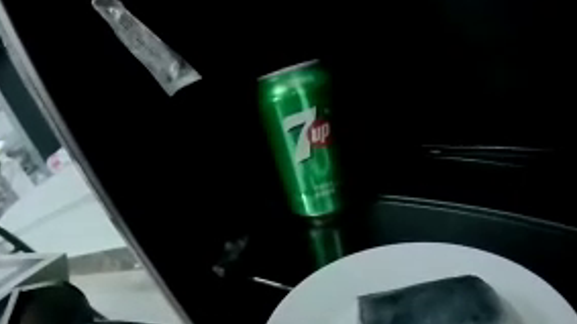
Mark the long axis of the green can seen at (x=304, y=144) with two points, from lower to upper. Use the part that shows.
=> (x=320, y=217) and (x=284, y=67)
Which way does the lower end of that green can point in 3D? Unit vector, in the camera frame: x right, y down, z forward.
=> [0.25, 0.93, 0.26]
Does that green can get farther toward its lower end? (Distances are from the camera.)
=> yes
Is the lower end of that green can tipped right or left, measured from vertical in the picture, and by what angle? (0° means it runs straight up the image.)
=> right by 13°
